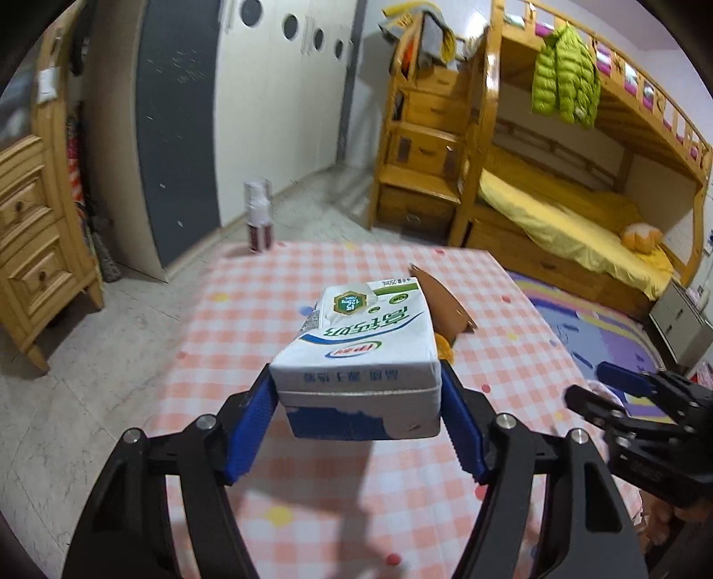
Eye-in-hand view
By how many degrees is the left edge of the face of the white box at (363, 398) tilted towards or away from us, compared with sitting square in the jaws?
away from us by 10°
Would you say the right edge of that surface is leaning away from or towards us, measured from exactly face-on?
towards us
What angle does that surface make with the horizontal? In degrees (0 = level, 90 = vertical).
68°
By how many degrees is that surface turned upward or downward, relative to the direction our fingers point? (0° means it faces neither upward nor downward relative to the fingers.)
downward by 1°
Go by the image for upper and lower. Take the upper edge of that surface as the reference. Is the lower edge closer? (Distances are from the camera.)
no
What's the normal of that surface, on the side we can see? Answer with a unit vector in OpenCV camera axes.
[-0.15, 0.24, -0.96]
